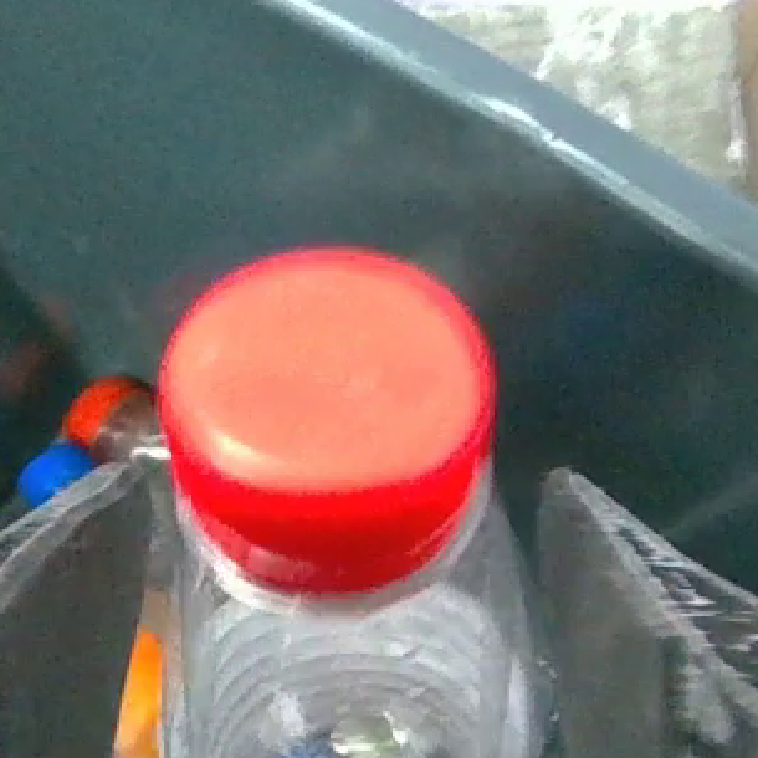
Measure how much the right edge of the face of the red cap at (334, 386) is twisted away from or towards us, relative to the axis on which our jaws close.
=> Away from us by 1°
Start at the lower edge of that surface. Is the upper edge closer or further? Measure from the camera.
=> Further
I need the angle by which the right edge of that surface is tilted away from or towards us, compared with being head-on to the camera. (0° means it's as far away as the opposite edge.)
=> Towards us by 2°
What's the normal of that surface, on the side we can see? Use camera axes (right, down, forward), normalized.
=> [0.01, -0.54, -0.84]
